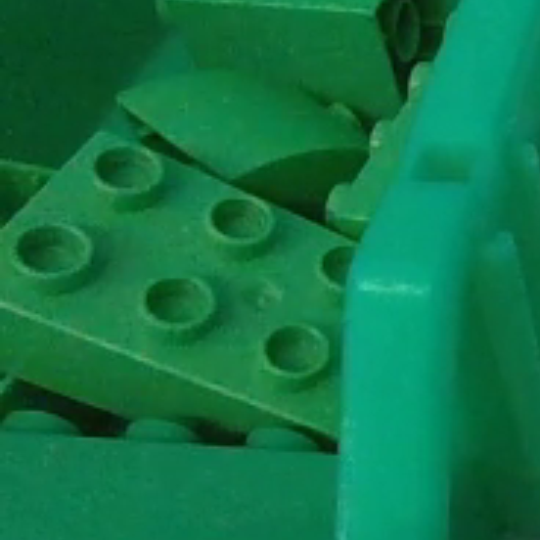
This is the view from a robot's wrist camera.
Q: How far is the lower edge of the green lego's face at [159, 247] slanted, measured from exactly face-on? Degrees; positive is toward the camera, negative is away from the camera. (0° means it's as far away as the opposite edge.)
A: 30
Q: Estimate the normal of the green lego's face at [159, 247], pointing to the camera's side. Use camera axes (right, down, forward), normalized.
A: [0.03, -0.48, -0.88]
